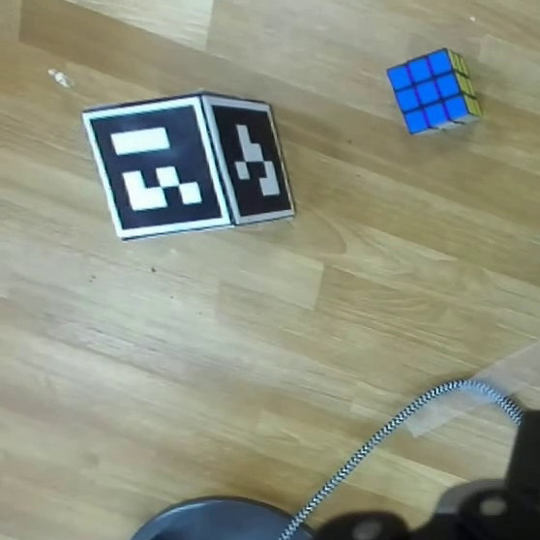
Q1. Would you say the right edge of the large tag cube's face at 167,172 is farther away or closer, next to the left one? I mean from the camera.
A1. Closer.

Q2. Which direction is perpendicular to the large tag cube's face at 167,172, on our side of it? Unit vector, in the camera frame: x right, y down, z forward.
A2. (-0.50, 0.15, -0.85)

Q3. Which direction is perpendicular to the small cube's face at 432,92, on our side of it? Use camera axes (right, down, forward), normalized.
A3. (-0.43, 0.24, -0.87)

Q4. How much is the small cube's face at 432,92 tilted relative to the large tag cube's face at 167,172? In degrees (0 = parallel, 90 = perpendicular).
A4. 7°.

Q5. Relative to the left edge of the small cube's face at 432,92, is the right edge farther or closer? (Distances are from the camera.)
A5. Closer.

